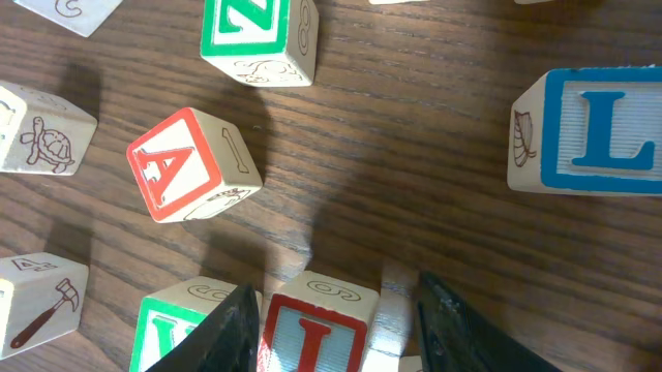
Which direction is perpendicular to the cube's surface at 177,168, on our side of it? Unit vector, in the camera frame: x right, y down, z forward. x=-0.22, y=-0.03, z=-0.97
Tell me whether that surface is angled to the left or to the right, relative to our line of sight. left
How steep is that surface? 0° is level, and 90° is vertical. 1°
